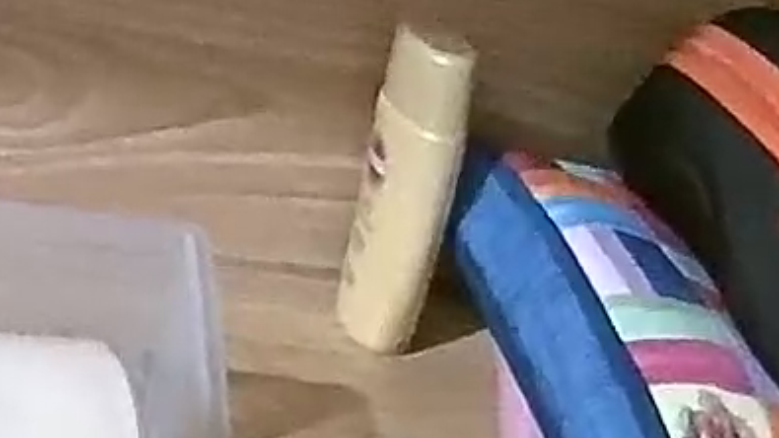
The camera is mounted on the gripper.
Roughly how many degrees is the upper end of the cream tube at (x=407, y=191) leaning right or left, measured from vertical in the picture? 13° right.
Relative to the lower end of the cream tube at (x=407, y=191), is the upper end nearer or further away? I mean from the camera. Nearer.
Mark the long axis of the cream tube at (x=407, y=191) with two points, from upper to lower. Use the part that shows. (x=439, y=33) and (x=367, y=348)
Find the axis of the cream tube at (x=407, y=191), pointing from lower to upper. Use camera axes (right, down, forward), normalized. [0.23, -0.88, -0.41]
